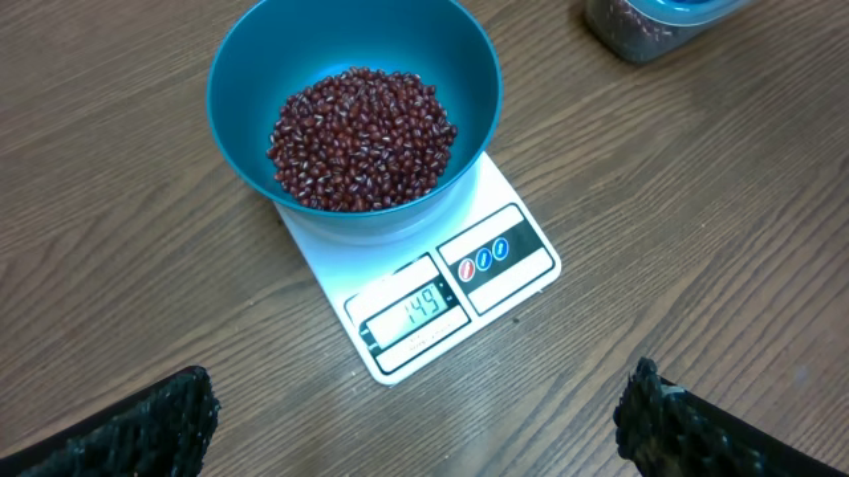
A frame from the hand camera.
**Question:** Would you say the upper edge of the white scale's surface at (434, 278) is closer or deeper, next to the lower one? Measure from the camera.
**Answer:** deeper

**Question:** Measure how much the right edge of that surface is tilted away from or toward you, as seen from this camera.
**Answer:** away from me by 5 degrees

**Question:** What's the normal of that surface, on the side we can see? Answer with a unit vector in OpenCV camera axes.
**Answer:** x=0.07, y=-0.25, z=-0.96

